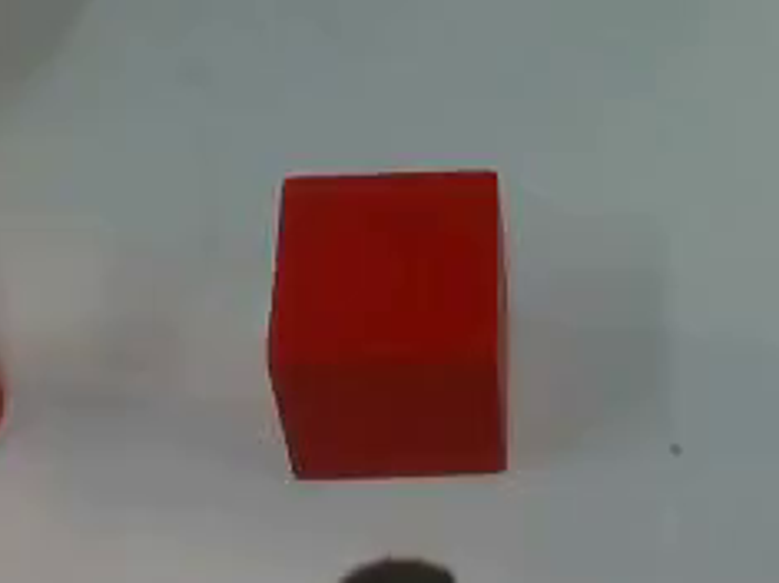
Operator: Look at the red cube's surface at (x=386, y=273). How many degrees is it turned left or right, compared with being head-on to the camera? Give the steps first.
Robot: Normal (right, down, forward): (-0.12, -0.59, -0.80)
Result: 8° left
